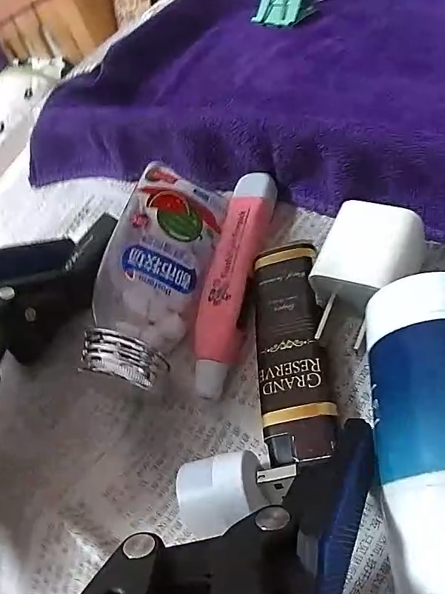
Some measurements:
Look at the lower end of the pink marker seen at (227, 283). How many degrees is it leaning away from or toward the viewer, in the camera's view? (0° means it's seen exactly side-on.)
27 deg toward.

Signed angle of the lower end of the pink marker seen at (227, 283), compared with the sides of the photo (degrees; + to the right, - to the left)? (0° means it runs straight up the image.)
-14

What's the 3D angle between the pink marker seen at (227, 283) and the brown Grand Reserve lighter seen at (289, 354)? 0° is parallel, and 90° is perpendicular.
17 deg.

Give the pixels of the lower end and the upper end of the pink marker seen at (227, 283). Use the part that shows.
(204, 397) and (261, 172)

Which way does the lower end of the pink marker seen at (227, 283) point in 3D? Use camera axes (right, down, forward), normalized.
(-0.23, 0.89, -0.40)

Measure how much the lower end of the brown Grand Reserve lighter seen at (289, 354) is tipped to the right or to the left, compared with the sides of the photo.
7 deg right.

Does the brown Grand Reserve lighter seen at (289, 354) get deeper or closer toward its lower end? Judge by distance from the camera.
Closer.

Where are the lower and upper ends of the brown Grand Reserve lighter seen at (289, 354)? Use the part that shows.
(306, 465) and (279, 243)

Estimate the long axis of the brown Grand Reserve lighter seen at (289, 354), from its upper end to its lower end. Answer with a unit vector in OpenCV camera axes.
(0.00, 0.83, -0.56)

